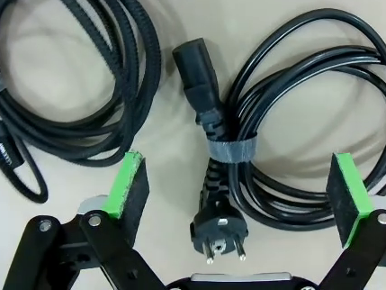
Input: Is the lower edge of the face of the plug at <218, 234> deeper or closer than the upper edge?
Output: Deeper.
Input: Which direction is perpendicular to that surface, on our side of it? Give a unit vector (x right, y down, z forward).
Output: (0.06, 0.41, -0.91)
